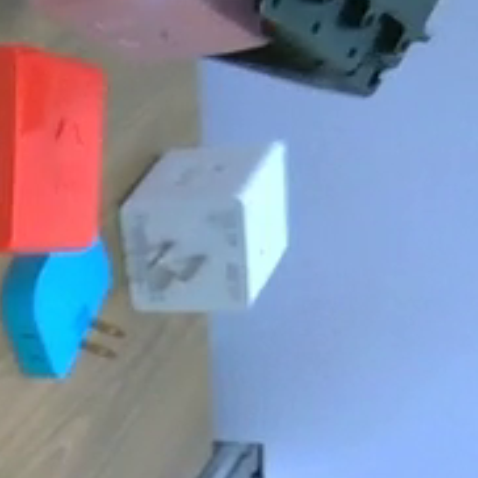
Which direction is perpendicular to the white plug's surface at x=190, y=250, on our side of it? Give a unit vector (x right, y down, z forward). x=-0.29, y=0.40, z=-0.87
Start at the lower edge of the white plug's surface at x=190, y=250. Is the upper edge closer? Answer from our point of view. yes
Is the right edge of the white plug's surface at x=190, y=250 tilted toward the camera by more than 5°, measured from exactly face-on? yes
